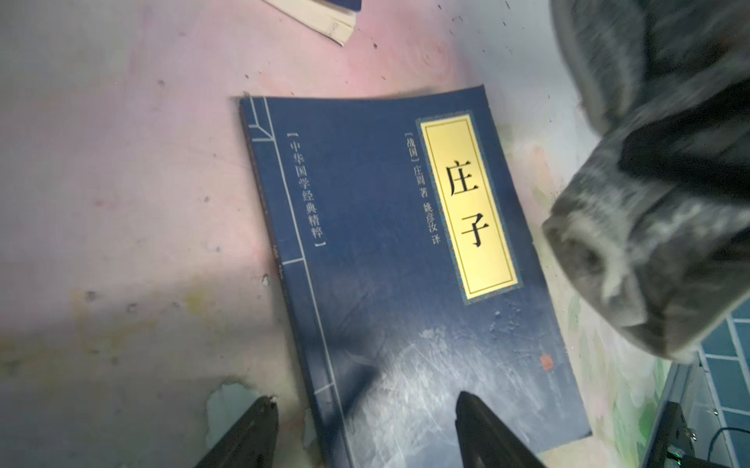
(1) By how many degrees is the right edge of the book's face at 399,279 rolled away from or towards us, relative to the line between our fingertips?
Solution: 20 deg away
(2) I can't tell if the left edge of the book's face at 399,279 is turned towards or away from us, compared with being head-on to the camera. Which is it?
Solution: Towards
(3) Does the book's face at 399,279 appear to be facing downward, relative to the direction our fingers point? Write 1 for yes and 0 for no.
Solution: 0
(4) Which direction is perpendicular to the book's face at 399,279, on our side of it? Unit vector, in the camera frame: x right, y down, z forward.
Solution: x=0.37, y=-0.23, z=-0.90
